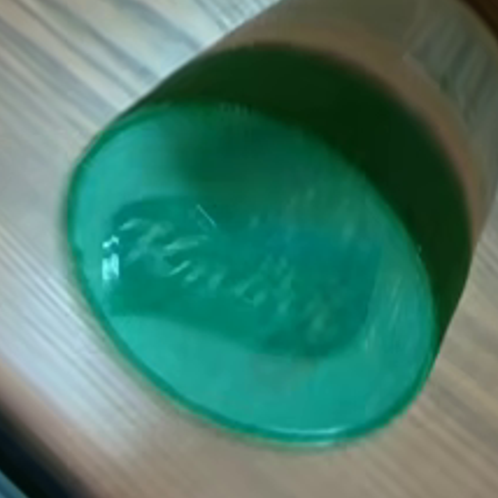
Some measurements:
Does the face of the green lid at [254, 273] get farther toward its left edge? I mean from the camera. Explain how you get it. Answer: Normal (right, down, forward): [-0.37, 0.51, -0.77]
Result: yep
